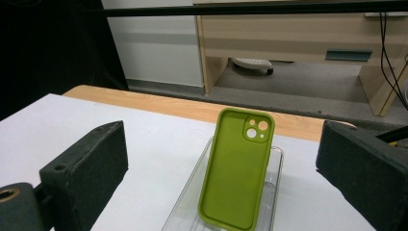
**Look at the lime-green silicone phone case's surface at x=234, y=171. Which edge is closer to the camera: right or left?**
the right edge

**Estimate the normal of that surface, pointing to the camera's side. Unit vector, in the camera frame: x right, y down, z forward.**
(-0.28, -0.25, -0.93)

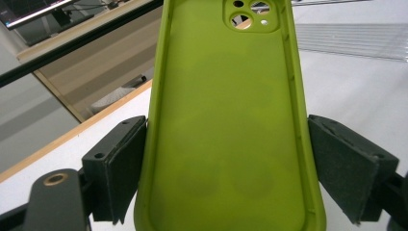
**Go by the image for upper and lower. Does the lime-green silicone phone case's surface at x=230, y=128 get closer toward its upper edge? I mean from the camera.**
no

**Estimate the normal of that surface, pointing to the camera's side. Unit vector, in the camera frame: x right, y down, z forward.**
(-0.02, -0.35, -0.94)

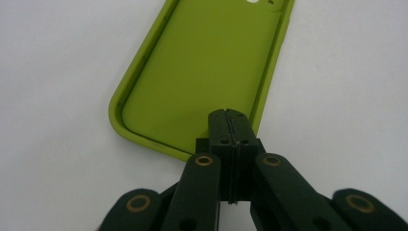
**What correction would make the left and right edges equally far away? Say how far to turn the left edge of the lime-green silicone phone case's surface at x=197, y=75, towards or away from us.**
turn it away from us by 4°

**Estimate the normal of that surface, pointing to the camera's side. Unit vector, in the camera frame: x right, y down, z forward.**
(0.09, -0.27, -0.96)

